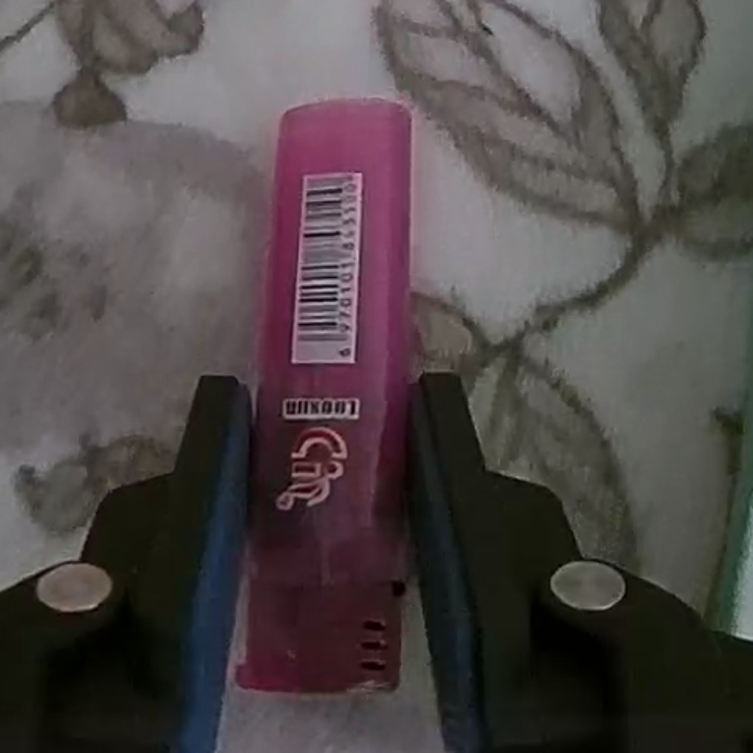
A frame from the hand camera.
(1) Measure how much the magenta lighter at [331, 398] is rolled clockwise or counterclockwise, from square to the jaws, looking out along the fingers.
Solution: 3 degrees clockwise
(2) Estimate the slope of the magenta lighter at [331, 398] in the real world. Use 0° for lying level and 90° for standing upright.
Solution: 7 degrees
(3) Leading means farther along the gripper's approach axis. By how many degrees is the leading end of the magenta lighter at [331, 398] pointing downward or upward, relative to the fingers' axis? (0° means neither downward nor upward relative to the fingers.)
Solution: 46 degrees upward
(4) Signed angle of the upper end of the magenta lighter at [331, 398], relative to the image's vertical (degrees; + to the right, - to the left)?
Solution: 2
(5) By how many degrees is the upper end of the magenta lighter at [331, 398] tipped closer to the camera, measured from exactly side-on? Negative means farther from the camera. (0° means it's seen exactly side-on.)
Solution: -16
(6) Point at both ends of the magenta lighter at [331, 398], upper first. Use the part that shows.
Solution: [342, 99] and [318, 694]
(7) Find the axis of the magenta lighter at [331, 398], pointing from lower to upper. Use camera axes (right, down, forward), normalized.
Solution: (0.02, -0.96, 0.27)
